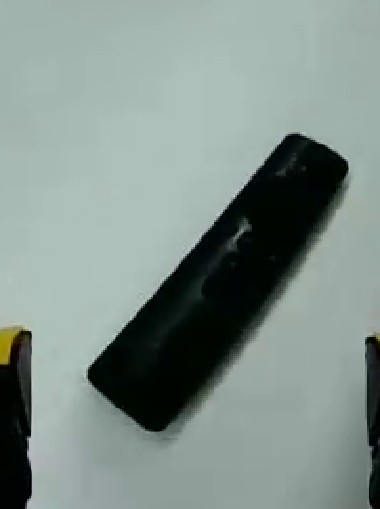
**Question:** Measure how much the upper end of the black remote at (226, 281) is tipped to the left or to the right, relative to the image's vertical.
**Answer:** 39 deg right.

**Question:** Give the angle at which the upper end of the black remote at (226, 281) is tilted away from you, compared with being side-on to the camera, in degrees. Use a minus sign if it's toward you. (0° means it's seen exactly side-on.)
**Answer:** 19

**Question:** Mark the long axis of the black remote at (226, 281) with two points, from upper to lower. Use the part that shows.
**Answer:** (326, 146) and (118, 406)

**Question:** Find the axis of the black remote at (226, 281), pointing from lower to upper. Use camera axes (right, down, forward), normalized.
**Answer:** x=0.63, y=-0.73, z=0.27

